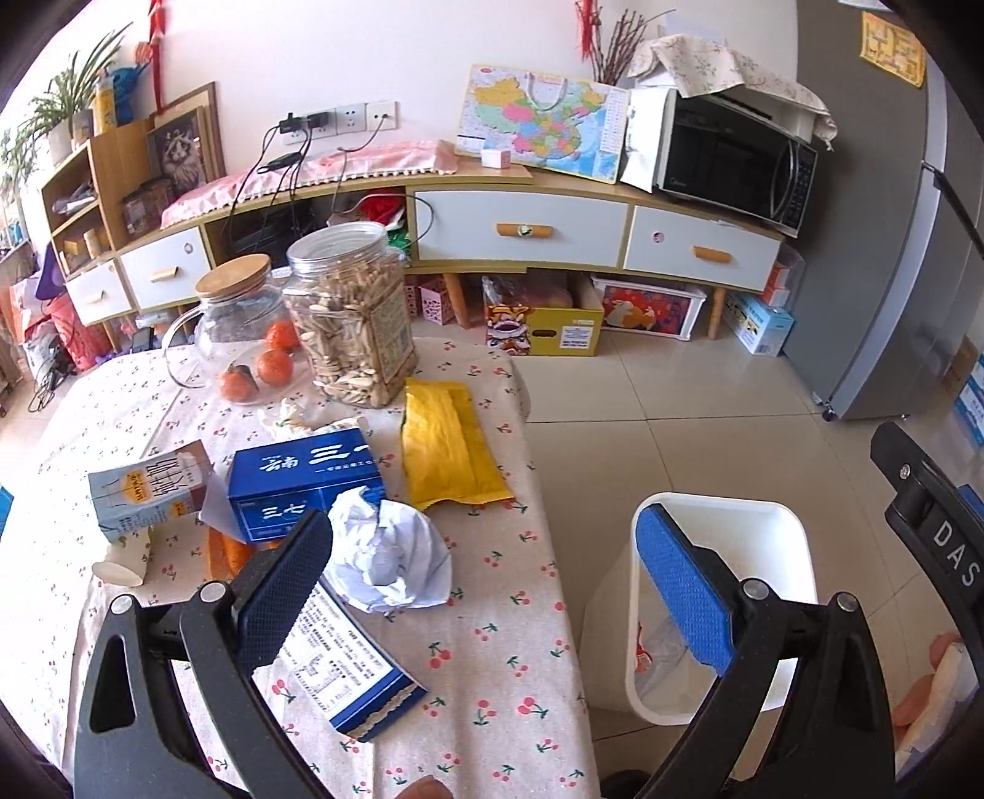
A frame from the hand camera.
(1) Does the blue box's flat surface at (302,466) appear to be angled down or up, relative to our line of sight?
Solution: up
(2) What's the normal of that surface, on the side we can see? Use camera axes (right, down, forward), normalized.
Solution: x=0.09, y=-0.86, z=-0.50
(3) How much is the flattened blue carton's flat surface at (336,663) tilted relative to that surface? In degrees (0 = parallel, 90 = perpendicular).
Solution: 15 deg
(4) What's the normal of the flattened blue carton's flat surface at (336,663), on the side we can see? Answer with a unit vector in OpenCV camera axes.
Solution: x=-0.02, y=-0.72, z=-0.70
